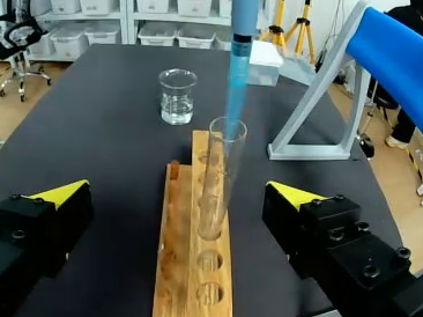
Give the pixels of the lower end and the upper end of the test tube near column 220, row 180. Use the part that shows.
column 204, row 239 and column 235, row 119
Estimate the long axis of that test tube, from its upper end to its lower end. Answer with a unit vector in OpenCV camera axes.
[-0.12, 0.67, 0.74]
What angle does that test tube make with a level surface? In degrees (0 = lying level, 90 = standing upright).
89 deg
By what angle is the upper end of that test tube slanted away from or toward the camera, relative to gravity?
Away from the camera by 1 deg
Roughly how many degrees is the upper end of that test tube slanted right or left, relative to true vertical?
0 deg
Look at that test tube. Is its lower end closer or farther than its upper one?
Farther
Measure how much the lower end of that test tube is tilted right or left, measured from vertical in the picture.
Left by 15 deg
